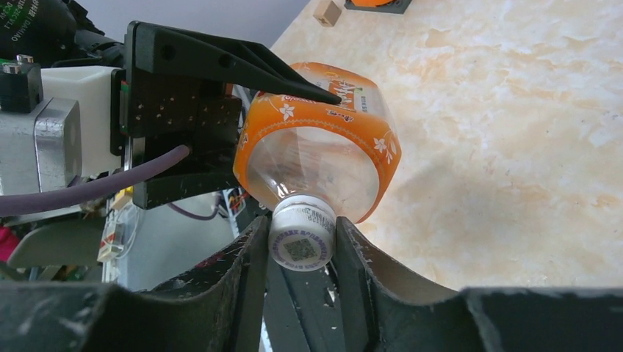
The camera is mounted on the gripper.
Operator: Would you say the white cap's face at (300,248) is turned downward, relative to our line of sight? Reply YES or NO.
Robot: YES
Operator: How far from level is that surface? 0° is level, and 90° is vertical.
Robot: 60°
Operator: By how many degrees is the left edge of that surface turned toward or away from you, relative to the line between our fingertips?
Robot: Away from me by 5°
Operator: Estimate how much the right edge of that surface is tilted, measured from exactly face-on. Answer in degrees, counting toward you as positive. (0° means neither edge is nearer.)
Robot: 9
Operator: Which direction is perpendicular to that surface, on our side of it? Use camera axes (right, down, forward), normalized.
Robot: (-0.09, 0.49, -0.87)
